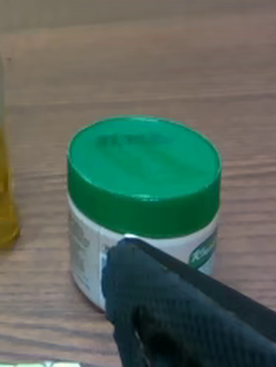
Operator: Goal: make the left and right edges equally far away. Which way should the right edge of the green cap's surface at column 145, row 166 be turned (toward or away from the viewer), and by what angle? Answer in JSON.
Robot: {"turn": "toward", "degrees": 6}
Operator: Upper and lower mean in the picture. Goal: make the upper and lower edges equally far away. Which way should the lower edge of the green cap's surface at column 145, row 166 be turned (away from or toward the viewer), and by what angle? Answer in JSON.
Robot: {"turn": "away", "degrees": 49}
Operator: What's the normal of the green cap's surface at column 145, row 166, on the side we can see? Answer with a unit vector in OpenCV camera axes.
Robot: (0.07, -0.74, -0.67)
